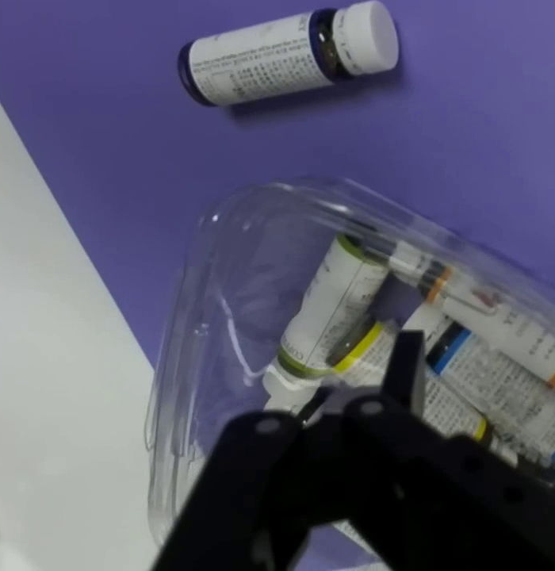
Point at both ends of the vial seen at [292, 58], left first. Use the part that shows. [179, 77] and [397, 40]
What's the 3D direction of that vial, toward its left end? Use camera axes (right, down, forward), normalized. [-0.82, 0.04, 0.57]
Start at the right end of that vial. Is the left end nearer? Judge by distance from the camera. no
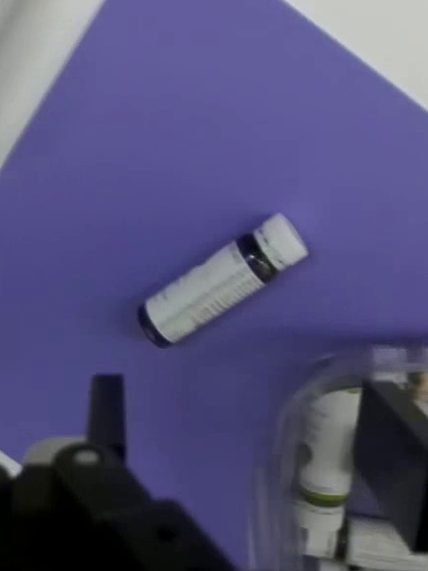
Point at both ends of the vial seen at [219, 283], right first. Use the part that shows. [296, 230] and [145, 334]
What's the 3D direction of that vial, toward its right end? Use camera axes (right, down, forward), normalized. [0.80, -0.56, -0.21]
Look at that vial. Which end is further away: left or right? left
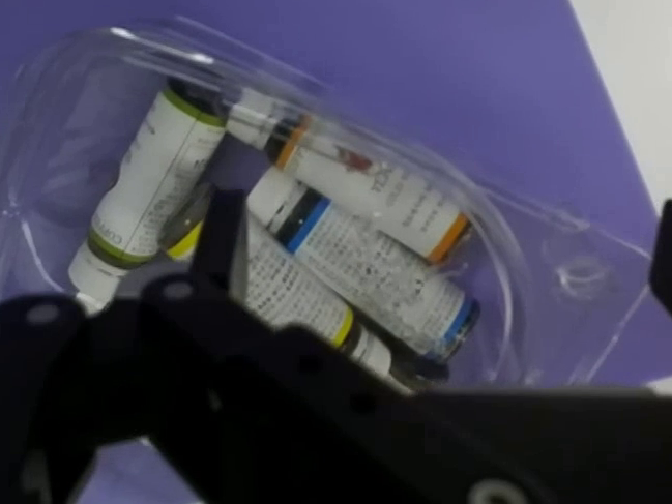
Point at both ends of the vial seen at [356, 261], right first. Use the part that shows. [462, 342] and [255, 184]
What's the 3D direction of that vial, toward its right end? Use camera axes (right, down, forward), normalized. [0.80, 0.60, 0.05]
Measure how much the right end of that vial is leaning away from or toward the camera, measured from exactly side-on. 5° away
